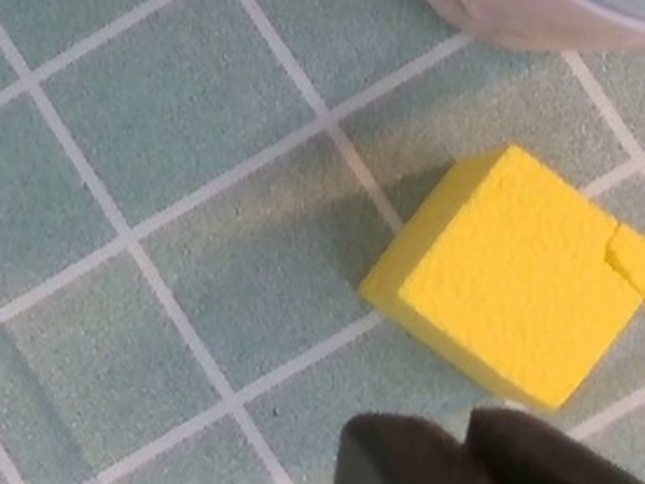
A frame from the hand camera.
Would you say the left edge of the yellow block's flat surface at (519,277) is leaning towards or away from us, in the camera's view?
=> Towards us.
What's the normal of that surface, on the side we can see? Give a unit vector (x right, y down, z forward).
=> [0.19, -0.06, -0.98]
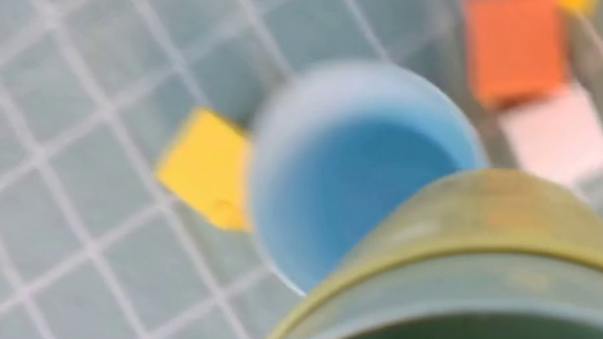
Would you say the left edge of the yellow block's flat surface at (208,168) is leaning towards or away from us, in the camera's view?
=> Away from us.
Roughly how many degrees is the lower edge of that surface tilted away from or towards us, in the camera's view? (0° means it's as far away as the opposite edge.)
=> Towards us by 2°.
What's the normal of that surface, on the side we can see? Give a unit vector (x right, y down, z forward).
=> [-0.15, -0.04, -0.99]
